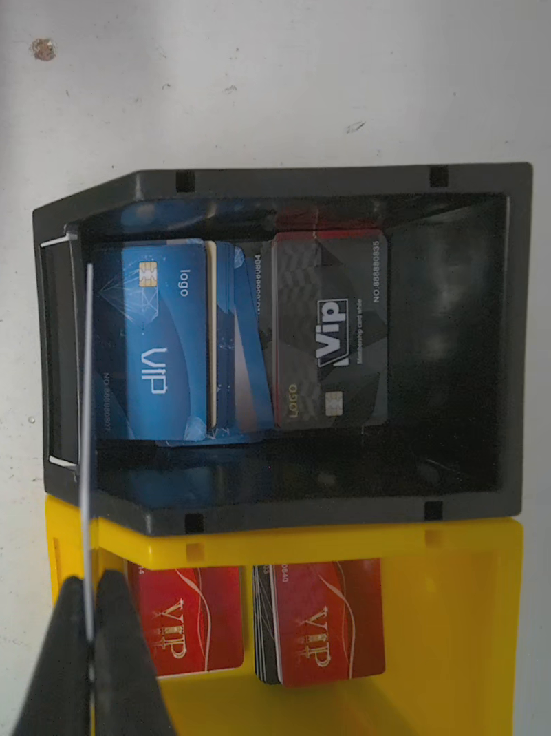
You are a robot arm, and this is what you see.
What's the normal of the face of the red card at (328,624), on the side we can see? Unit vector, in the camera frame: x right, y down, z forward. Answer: (0.46, 0.06, -0.88)
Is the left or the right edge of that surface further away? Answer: right
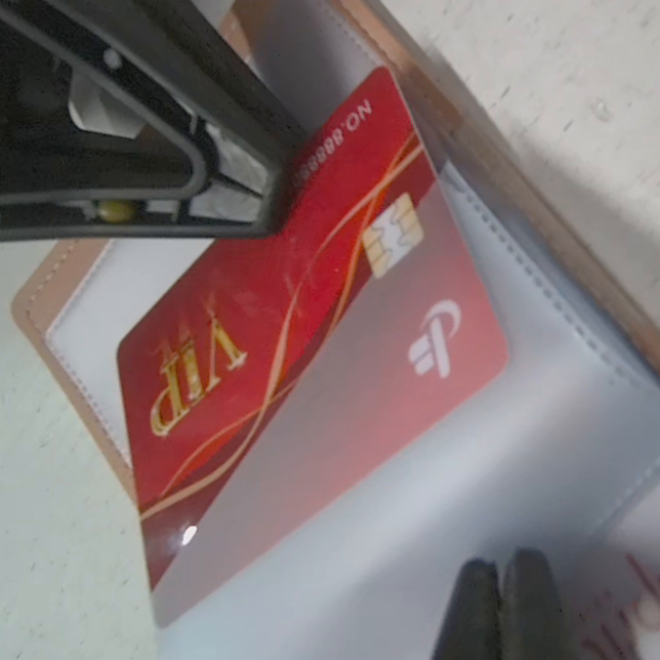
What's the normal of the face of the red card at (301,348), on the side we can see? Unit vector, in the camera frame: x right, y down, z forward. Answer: (-0.69, -0.09, -0.72)
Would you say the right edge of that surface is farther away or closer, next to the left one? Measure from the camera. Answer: closer
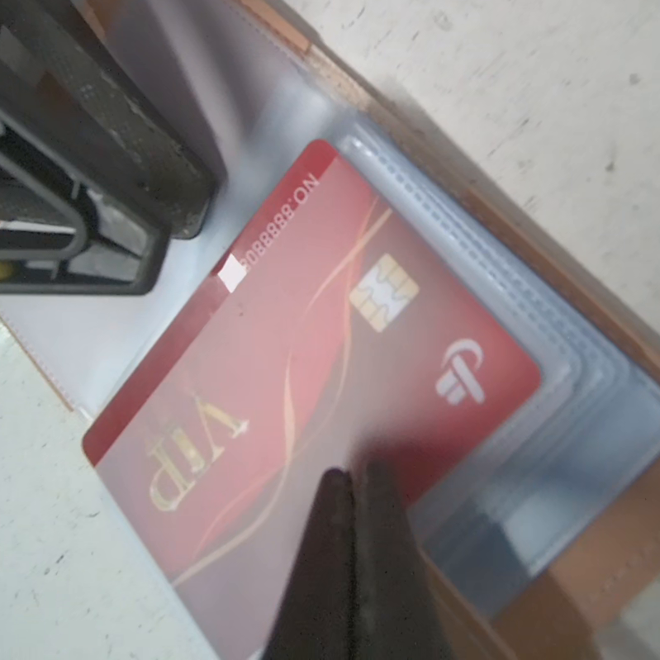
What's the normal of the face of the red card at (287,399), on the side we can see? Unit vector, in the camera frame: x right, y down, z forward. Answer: (-0.34, 0.19, -0.92)
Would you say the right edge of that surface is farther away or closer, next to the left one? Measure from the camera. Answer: closer
